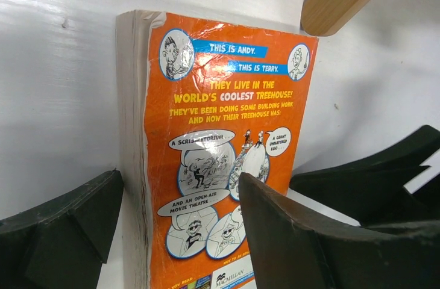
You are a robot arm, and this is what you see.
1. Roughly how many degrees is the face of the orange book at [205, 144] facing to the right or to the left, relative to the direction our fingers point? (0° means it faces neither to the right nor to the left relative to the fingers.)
Right by 38 degrees
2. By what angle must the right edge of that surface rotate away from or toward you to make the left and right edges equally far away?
Turn it toward me by 39 degrees
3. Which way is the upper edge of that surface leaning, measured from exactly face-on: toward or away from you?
Toward
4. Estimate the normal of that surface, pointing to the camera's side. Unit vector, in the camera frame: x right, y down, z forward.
(0.64, 0.30, -0.71)
